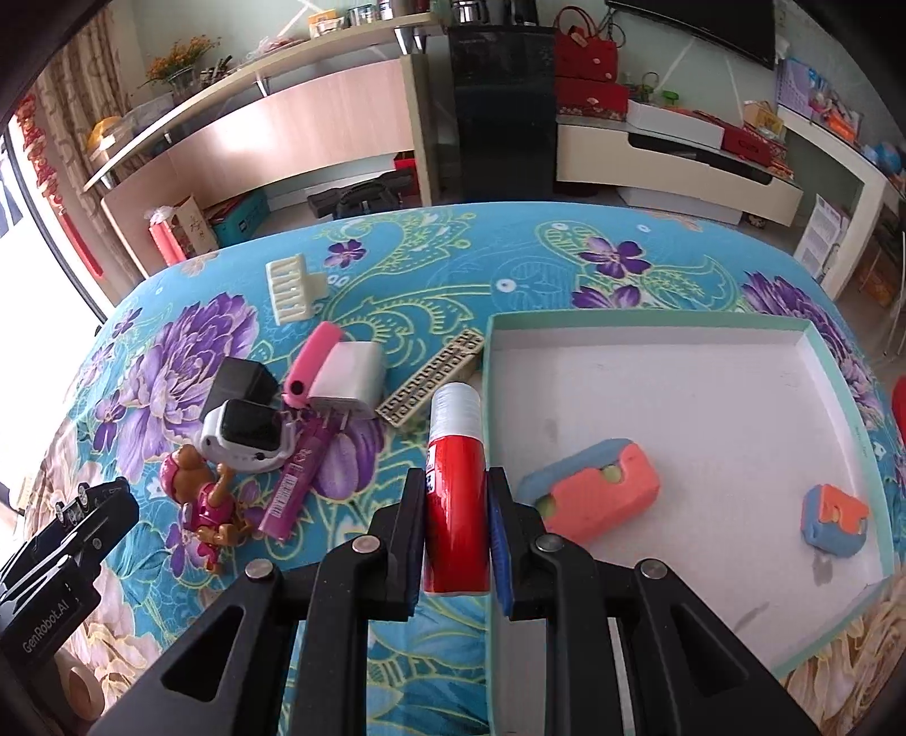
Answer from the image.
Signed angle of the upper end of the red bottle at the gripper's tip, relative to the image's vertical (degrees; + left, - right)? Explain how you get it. Ends: upper (456, 382); lower (457, 594)
Result: 0
